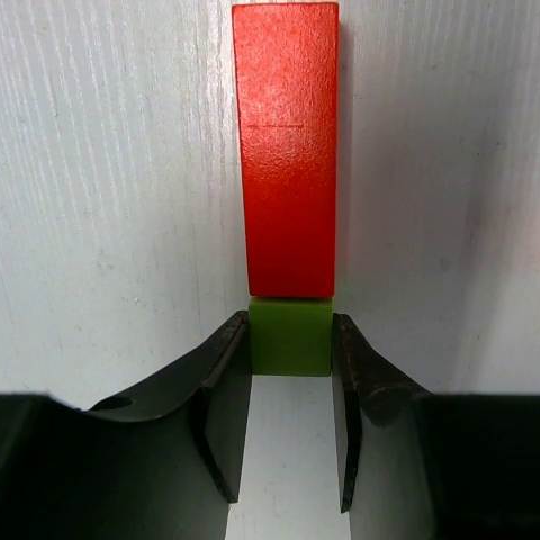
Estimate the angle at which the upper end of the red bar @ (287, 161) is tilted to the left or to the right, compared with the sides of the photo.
0 degrees
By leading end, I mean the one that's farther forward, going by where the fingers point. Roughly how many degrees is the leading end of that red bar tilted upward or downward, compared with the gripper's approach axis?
Upward by 62 degrees
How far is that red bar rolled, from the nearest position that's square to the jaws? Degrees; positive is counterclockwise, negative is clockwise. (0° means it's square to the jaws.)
-1
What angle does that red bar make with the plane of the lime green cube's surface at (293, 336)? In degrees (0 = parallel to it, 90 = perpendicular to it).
6 degrees
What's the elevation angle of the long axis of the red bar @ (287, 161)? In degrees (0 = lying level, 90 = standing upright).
1 degree
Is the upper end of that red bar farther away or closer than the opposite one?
Closer
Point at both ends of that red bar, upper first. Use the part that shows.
(287, 3) and (287, 297)
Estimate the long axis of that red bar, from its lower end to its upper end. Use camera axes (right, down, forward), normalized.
(-0.02, -0.92, -0.38)
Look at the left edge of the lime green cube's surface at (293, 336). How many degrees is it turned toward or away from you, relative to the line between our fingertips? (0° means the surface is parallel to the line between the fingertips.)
Away from me by 3 degrees
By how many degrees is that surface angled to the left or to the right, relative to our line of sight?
To the left by 6 degrees
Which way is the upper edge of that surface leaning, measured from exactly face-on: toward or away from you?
Toward me
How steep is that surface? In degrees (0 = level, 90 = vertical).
5 degrees
